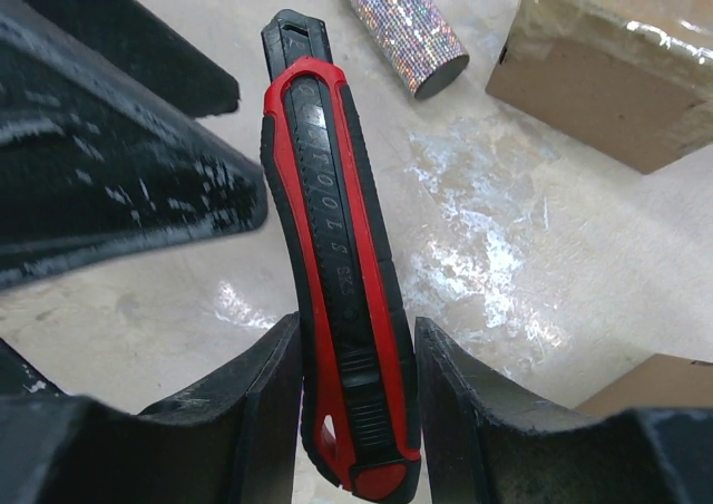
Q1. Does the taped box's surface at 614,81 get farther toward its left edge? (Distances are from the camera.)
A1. yep

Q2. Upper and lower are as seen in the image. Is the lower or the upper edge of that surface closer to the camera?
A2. the upper edge

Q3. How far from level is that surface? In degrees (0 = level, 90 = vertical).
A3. 88°

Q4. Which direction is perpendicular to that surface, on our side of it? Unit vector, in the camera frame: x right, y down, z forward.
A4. [-0.48, 0.88, -0.01]

